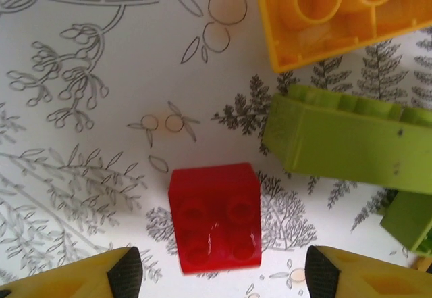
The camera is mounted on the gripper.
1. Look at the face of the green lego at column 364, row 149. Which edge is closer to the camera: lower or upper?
upper
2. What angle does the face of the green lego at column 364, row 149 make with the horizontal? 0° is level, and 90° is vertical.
0°
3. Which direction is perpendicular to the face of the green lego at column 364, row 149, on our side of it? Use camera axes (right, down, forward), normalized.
(0.06, 0.31, -0.95)
